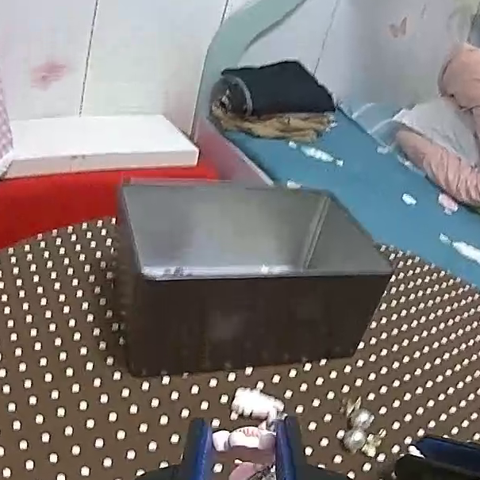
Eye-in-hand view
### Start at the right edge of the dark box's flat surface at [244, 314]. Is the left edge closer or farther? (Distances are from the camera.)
Closer.

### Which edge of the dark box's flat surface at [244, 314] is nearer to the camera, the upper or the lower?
The upper edge.

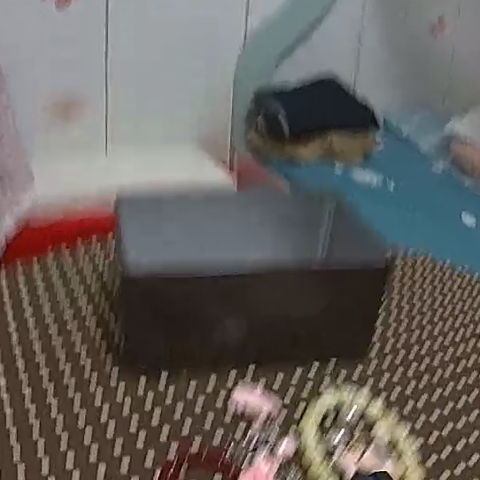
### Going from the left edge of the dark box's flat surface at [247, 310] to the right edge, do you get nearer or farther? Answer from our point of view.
Farther.

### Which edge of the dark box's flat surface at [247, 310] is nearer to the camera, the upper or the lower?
The upper edge.

